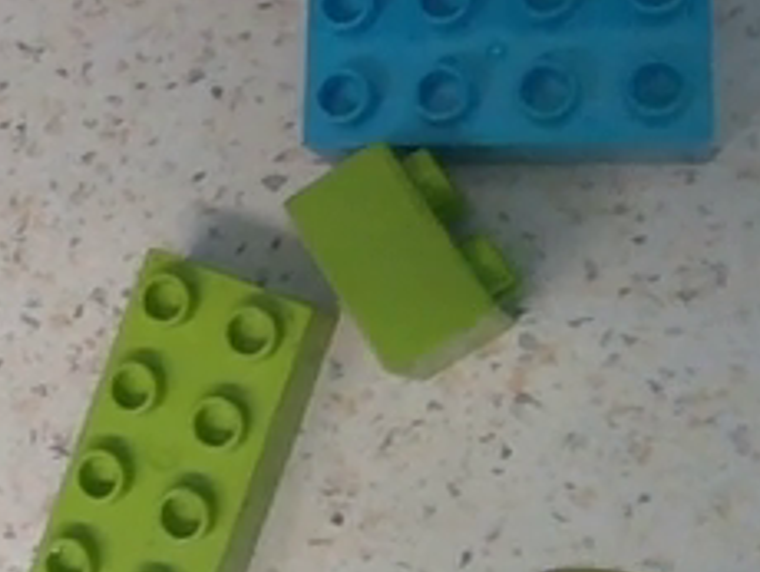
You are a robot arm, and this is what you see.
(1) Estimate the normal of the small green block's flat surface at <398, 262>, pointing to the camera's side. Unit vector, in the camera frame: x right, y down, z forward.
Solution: [-0.21, -0.09, -0.97]
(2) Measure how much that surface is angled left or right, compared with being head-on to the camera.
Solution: 12° left
